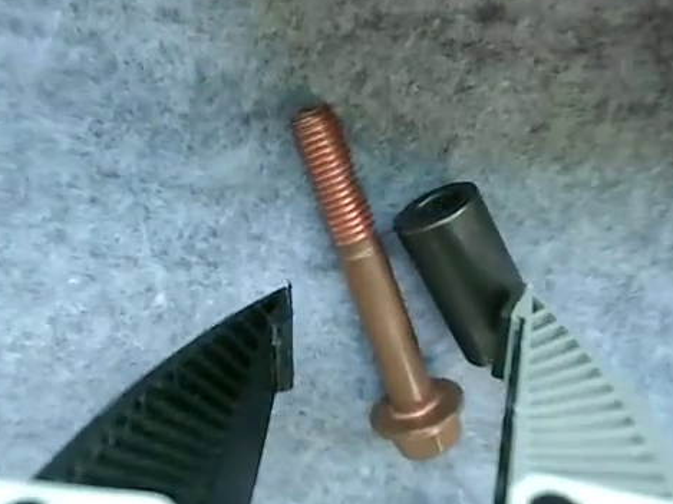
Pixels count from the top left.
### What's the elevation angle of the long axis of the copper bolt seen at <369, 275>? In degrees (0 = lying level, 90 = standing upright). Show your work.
Ends: lower <434, 456>; upper <308, 108>
Axis, upper to lower (right, down, forward): (0.33, 0.89, 0.31)
Up: (0.04, 0.38, -0.93)
Result: 4 deg.

